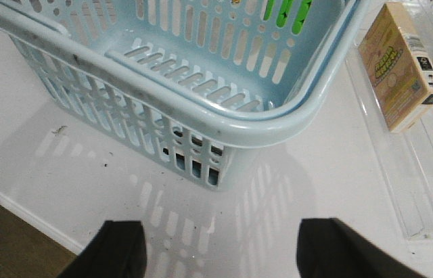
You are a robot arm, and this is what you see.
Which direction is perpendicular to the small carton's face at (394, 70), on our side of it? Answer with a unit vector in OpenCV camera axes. (-0.99, 0.00, -0.13)
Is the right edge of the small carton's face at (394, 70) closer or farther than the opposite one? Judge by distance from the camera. closer
